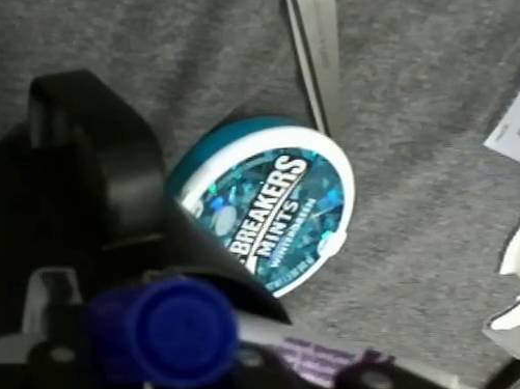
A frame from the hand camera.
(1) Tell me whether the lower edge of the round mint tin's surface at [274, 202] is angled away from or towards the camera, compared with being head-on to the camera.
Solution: away from the camera
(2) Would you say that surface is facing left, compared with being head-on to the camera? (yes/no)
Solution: no
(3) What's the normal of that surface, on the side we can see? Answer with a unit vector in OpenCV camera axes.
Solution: (0.49, 0.43, -0.76)
